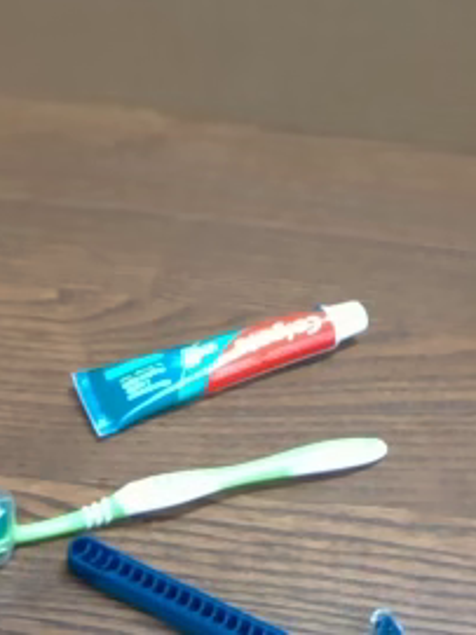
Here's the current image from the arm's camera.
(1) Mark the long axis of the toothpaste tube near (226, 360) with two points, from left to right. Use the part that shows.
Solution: (80, 408) and (366, 315)
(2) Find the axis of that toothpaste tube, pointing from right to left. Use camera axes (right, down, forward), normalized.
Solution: [-0.88, 0.26, -0.39]
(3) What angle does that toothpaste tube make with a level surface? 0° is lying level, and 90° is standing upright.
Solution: 4 deg
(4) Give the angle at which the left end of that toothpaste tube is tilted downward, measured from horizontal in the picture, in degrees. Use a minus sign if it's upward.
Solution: 18
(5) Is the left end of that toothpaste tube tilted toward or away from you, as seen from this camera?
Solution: Toward me
